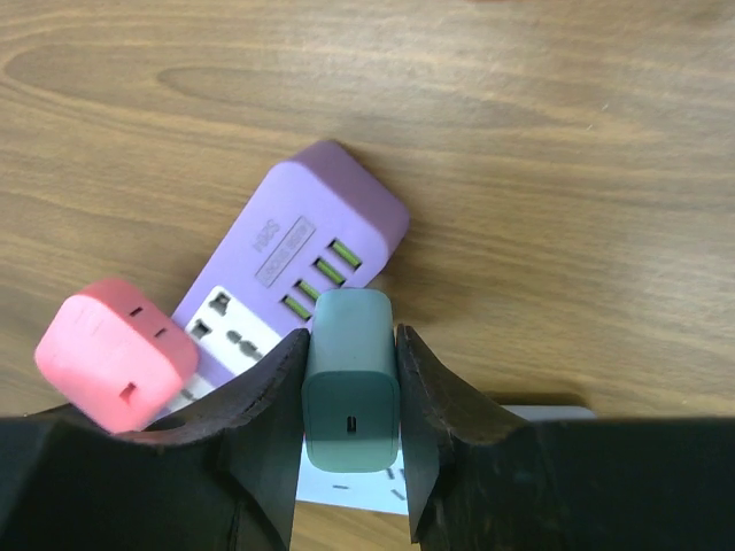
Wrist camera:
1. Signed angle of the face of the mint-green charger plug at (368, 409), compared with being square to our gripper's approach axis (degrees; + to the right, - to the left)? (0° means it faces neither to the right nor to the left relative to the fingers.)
0
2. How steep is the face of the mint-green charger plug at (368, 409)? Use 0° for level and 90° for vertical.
21 degrees
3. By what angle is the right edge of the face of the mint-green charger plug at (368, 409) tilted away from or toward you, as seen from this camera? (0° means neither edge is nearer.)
0 degrees
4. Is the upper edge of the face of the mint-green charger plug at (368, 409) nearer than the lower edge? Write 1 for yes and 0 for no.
1
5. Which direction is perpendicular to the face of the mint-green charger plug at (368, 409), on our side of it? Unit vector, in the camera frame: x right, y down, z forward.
[-0.01, 0.41, -0.91]
